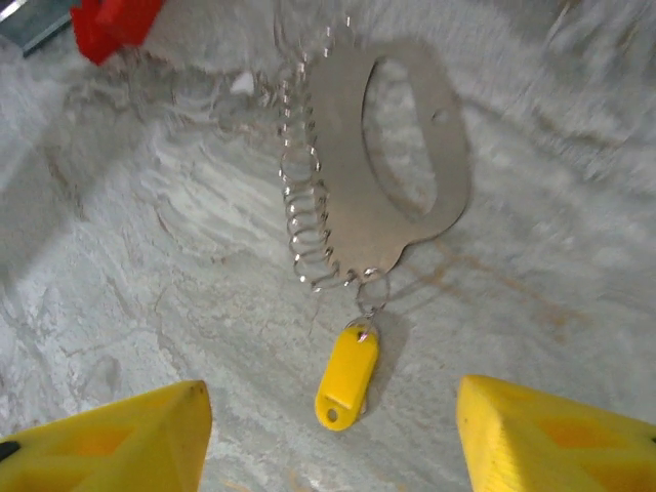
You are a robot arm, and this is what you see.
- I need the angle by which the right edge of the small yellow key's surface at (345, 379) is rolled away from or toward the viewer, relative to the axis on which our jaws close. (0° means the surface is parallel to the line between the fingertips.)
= 28° toward the viewer
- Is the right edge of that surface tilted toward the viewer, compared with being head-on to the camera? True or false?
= true
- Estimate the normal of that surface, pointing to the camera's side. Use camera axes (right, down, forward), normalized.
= x=-0.48, y=-0.29, z=-0.83
